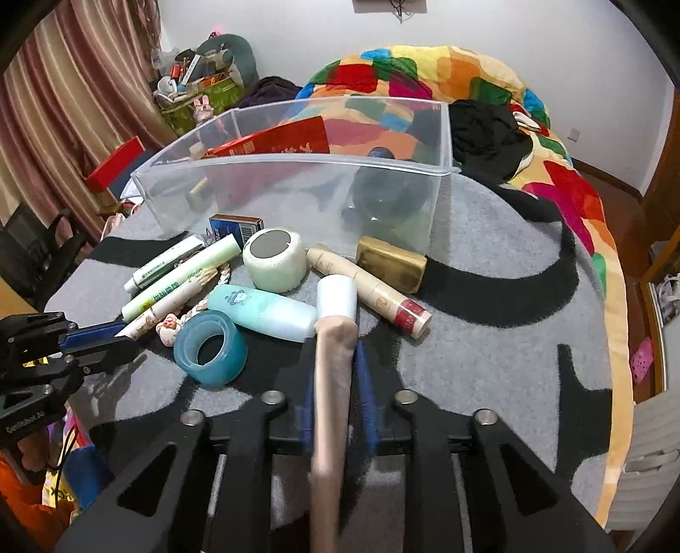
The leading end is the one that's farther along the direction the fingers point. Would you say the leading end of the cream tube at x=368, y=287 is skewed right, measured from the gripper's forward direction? no
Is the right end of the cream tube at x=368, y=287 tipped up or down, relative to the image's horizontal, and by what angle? down by 36 degrees
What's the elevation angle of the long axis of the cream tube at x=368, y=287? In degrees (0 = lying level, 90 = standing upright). 0 degrees
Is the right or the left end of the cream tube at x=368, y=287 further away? left
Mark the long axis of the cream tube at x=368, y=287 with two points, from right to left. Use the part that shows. x=425, y=329 and x=311, y=246
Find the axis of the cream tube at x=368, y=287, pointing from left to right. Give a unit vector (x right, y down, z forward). x=0.69, y=0.51, z=-0.51
